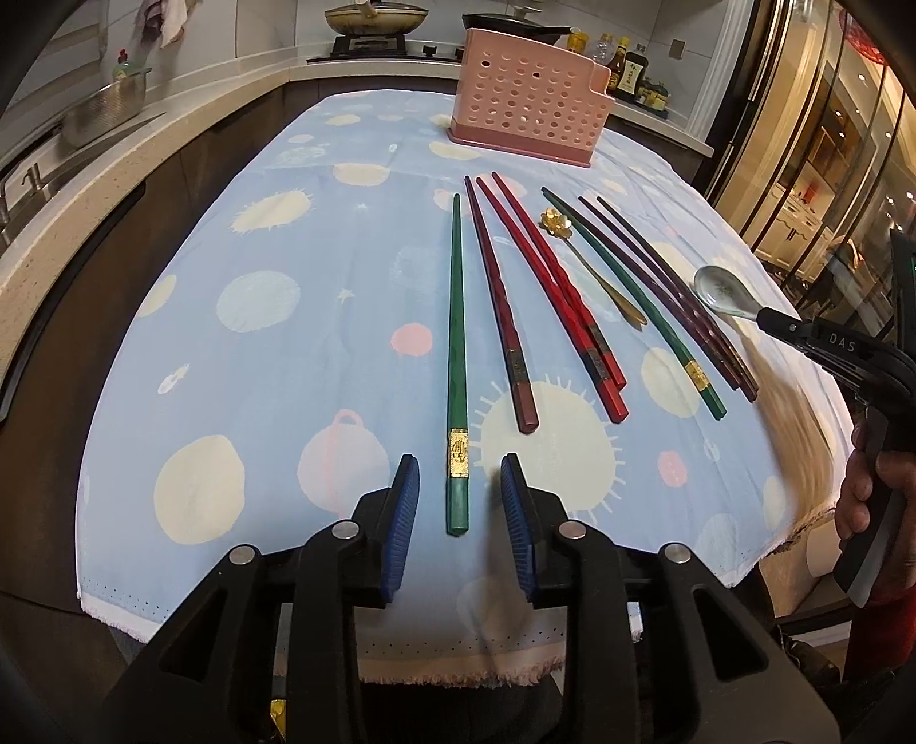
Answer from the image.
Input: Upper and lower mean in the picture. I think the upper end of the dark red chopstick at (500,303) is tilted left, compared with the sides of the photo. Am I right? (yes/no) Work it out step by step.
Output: Ends: upper (466,176); lower (530,433)
Result: yes
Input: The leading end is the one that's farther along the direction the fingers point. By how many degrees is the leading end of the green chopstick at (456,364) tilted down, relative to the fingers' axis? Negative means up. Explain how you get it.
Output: Ends: upper (456,193); lower (457,535)
Axis, lower to upper (right, down, forward): x=0.00, y=-0.81, z=0.59
Fingers: x=-0.01, y=-0.26, z=0.96
Result: -39
